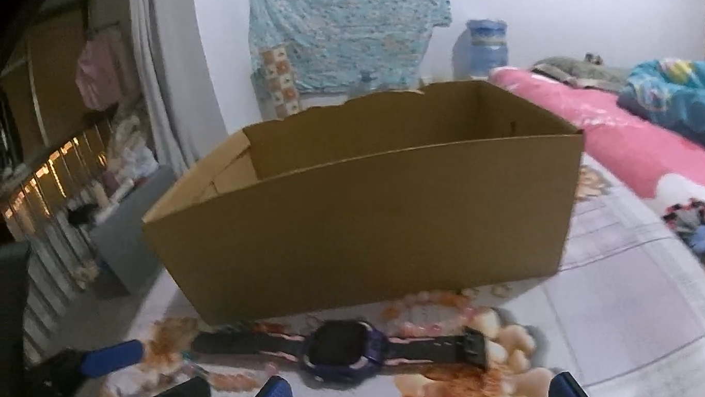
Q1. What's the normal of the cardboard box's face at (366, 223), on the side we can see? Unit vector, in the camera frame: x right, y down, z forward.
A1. (-0.08, 0.50, -0.86)

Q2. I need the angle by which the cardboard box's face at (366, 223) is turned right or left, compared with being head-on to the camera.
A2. left by 3 degrees

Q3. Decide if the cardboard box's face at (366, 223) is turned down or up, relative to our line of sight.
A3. down

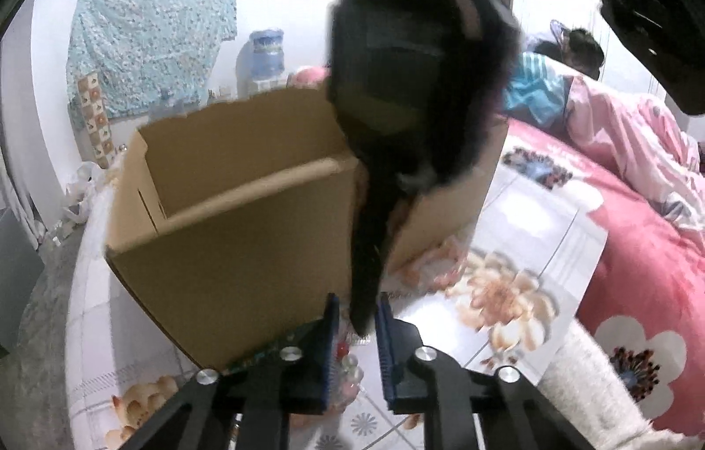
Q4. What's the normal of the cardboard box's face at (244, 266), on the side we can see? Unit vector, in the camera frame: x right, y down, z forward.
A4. (0.59, 0.54, -0.60)

